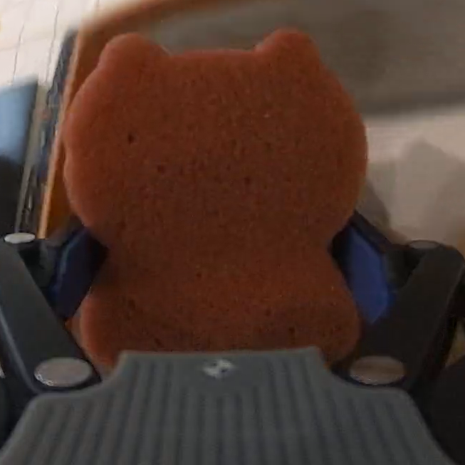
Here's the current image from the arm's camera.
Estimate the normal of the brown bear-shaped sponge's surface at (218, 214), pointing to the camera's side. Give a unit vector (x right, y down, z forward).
[0.02, 0.26, -0.97]

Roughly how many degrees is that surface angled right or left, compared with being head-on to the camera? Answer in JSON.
{"direction": "none", "degrees": 0}

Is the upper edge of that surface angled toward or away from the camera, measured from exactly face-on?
toward

